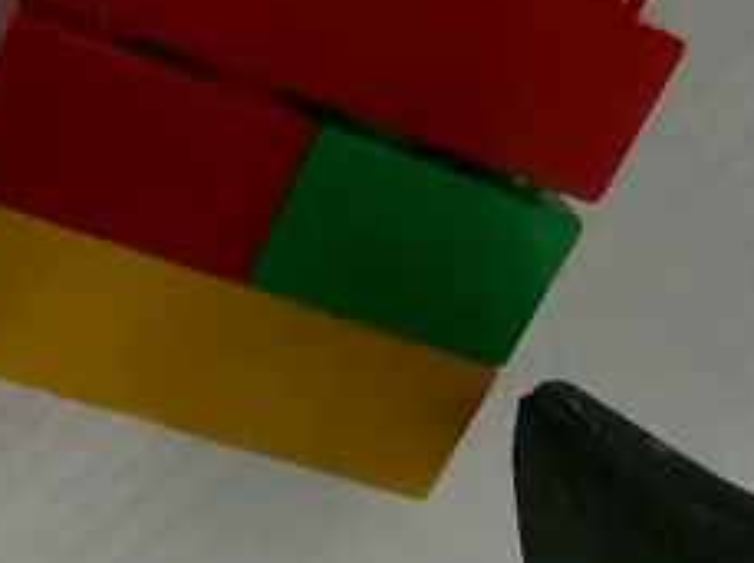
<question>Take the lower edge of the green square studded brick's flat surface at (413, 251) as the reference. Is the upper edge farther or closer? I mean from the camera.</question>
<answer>Closer</answer>
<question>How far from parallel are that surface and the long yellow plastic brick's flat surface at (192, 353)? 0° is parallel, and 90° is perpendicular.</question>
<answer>2°</answer>
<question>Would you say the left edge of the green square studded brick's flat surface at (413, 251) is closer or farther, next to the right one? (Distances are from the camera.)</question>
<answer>Closer</answer>
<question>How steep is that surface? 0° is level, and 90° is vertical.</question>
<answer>1°</answer>
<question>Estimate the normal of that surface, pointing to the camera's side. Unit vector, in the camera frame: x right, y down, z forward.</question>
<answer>x=0.22, y=0.46, z=-0.86</answer>
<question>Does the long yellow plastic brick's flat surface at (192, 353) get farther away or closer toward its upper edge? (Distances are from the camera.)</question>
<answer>Closer</answer>
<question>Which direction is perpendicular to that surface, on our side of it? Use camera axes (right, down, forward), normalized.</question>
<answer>x=0.20, y=0.48, z=-0.85</answer>
